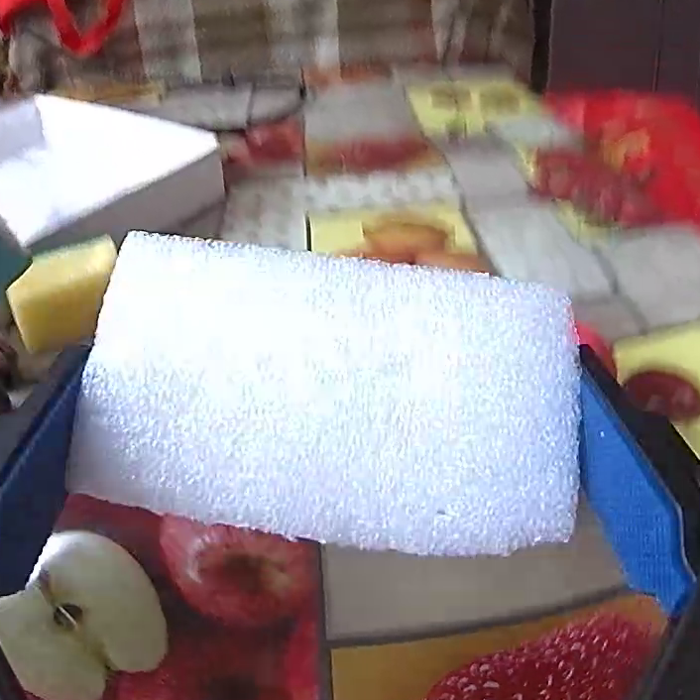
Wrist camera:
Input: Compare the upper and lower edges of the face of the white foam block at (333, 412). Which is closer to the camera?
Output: lower
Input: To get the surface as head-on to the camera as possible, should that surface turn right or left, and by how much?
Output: turn it 1 degree left
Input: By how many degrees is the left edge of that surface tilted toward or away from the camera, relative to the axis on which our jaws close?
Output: 0 degrees
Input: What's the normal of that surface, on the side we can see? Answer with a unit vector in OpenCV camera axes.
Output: (0.04, -0.30, -0.95)
